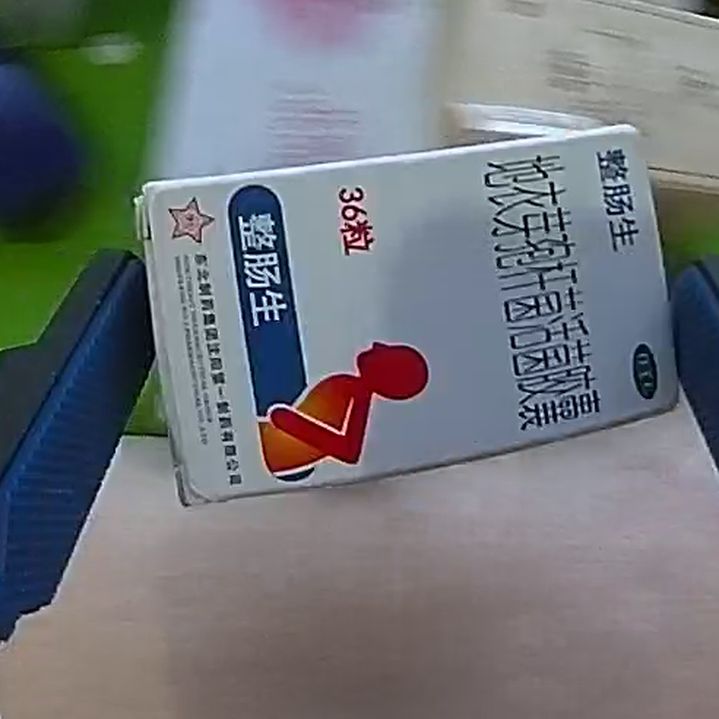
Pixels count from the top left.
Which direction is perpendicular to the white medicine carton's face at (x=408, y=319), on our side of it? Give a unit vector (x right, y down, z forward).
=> x=0.17, y=0.09, z=-0.98
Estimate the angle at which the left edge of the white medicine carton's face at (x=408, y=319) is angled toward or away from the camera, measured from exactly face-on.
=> Toward by 13°
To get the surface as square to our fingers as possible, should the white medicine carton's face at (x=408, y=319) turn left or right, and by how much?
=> Turn it left by 14°
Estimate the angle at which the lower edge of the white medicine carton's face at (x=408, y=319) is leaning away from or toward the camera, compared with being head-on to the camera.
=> Away by 3°
